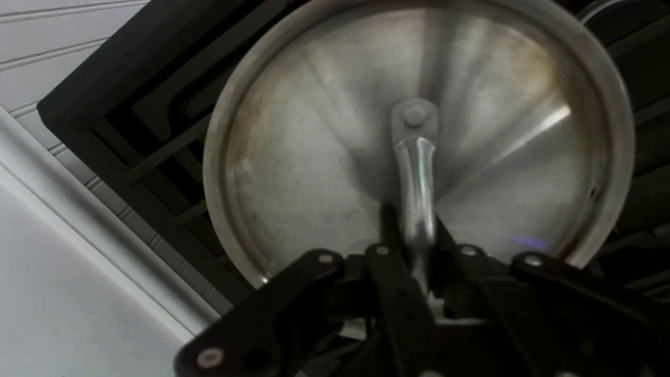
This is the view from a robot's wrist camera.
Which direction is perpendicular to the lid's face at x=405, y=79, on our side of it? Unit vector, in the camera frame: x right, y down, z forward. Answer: x=-0.04, y=0.46, z=-0.89
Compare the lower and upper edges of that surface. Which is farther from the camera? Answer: The lower edge
